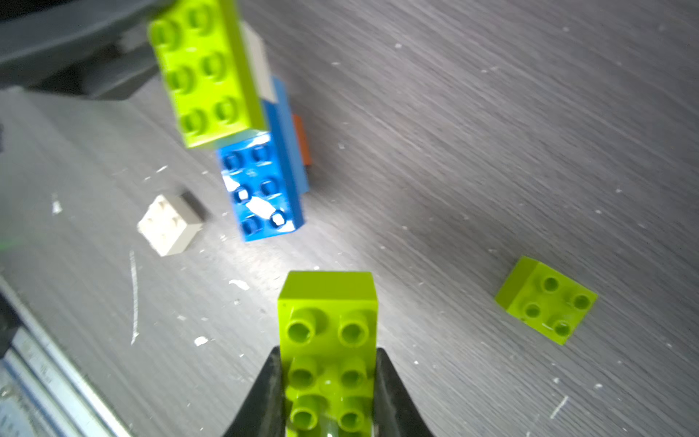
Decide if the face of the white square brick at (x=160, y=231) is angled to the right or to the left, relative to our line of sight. left
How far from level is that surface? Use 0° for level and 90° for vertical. 3 deg
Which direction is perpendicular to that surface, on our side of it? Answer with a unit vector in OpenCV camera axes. (-0.14, 0.01, -0.99)
